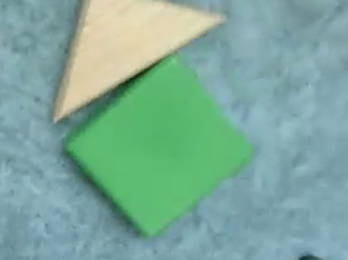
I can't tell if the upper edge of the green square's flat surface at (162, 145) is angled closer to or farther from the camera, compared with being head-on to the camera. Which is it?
closer to the camera
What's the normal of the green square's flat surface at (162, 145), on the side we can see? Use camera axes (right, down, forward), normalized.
x=0.28, y=0.26, z=-0.93
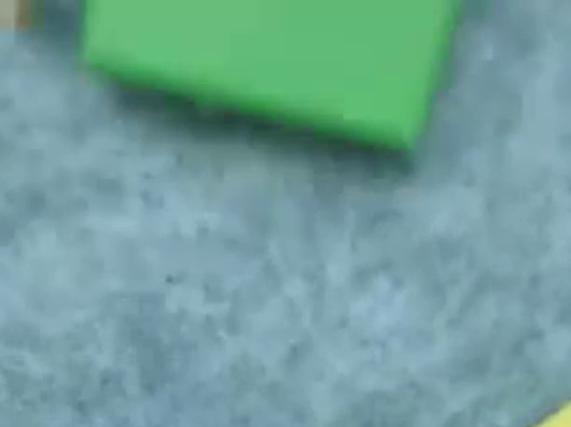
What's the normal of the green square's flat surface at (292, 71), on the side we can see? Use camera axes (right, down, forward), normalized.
x=0.05, y=0.15, z=-0.99
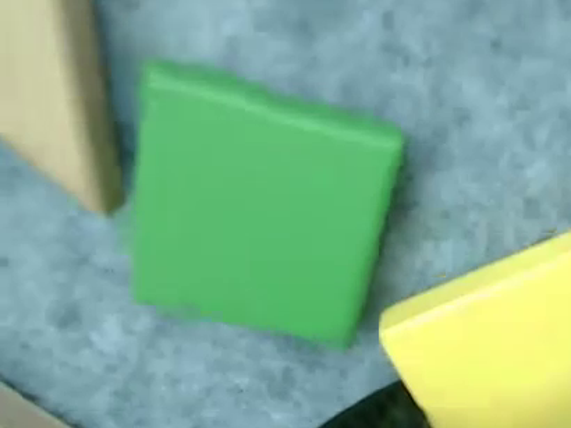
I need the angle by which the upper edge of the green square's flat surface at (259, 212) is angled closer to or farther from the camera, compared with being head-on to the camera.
25° closer to the camera
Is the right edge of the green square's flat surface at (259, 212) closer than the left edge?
yes
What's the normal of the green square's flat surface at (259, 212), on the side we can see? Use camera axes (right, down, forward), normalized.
x=-0.19, y=0.41, z=-0.89
